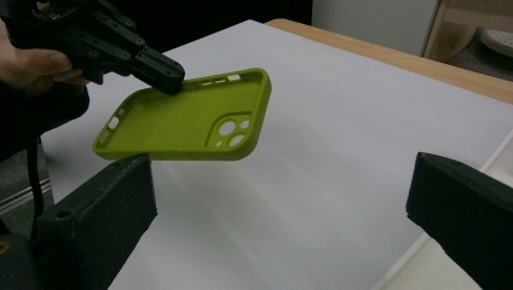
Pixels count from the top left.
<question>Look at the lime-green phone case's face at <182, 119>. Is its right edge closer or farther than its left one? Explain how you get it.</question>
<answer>Normal (right, down, forward): (-0.36, -0.58, -0.73)
Result: closer</answer>
